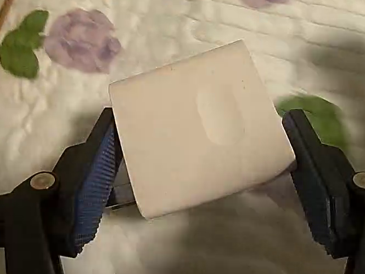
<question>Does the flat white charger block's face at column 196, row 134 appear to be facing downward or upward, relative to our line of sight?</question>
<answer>Upward.</answer>
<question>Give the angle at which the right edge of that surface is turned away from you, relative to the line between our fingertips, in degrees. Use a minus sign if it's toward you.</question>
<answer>-4</answer>
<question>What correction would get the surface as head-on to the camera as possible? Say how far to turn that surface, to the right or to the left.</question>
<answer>Turn it 5° to the right.</answer>
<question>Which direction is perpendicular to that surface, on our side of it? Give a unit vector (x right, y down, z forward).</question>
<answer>x=-0.12, y=-0.22, z=-0.97</answer>
